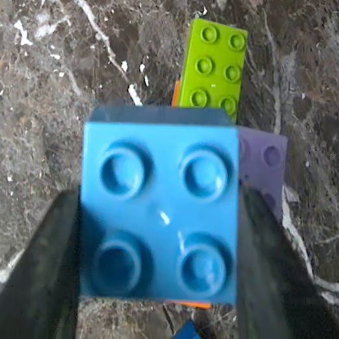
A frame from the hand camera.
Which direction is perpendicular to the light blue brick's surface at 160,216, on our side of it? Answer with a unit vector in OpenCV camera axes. [0.10, 0.19, -0.98]
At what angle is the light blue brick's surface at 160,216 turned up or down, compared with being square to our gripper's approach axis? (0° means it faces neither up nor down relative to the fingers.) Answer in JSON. {"direction": "up", "degrees": 39}
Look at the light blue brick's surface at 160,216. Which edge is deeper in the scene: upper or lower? lower
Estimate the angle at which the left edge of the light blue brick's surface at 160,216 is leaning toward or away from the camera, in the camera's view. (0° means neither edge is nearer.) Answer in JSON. {"direction": "toward", "degrees": 5}
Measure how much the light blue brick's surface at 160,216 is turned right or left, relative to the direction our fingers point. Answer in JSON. {"direction": "right", "degrees": 5}
